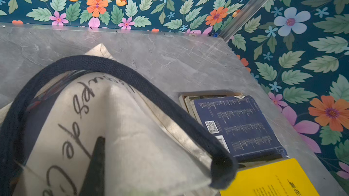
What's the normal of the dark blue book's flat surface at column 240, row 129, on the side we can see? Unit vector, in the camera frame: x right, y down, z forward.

(0.47, -0.46, -0.75)

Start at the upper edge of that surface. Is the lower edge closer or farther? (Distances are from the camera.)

Closer

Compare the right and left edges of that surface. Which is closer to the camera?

Left

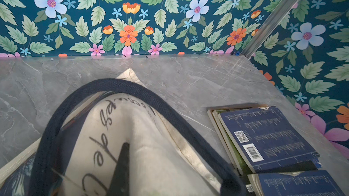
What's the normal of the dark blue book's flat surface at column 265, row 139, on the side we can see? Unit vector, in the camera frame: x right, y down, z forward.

(0.27, -0.60, -0.75)

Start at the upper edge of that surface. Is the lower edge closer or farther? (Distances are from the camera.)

Closer

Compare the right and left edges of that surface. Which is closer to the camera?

Left

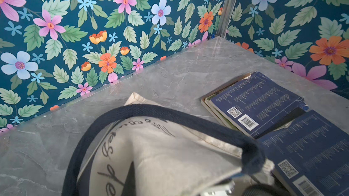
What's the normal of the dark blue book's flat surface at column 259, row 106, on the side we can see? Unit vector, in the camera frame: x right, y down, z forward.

(0.00, -0.64, -0.77)

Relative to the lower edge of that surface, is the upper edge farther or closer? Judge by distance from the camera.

Farther

